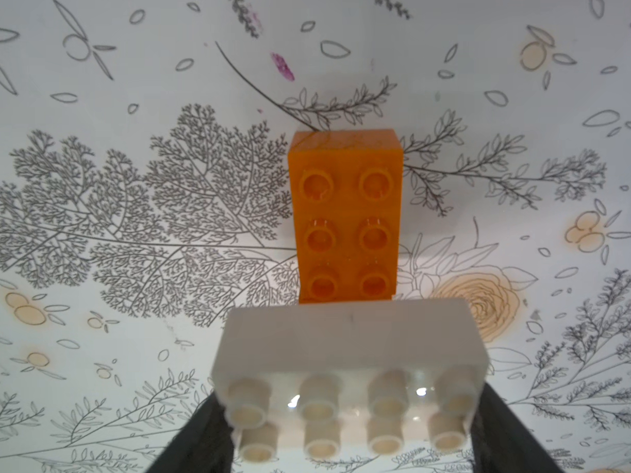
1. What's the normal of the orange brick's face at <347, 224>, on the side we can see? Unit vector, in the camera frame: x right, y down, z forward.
x=-0.06, y=0.52, z=-0.85
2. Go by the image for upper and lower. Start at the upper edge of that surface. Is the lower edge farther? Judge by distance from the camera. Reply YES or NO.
YES
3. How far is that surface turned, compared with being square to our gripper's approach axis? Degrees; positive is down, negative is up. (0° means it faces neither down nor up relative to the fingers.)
0
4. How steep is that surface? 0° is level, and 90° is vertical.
1 degree.
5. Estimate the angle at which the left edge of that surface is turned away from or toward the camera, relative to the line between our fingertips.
1 degree toward the camera.
